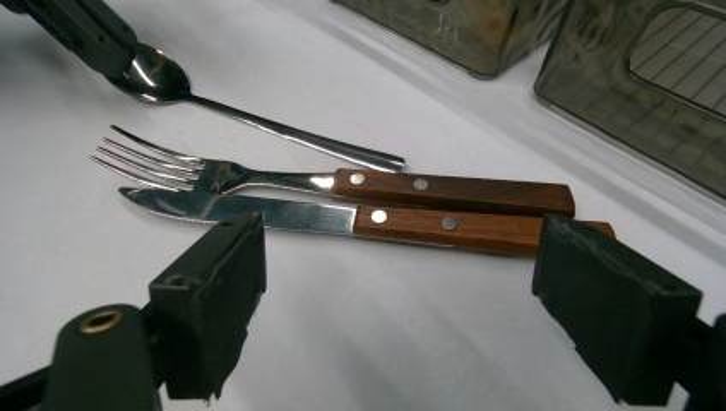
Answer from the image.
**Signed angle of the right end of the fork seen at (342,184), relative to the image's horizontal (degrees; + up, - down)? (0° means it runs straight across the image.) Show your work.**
Ends: right (575,202); left (91,165)
Result: -4

